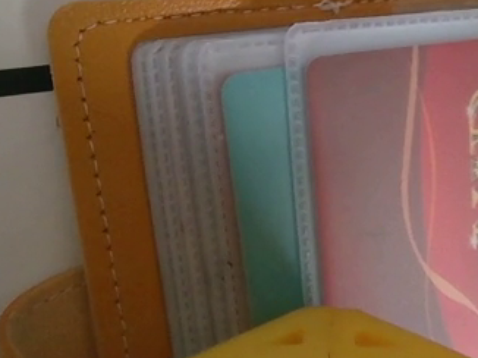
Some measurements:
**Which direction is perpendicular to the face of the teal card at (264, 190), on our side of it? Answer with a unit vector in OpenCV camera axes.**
[0.19, 0.22, -0.96]

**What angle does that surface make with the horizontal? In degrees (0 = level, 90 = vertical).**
5 deg

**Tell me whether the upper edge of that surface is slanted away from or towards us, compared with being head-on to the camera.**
towards

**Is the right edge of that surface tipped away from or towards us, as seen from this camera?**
away

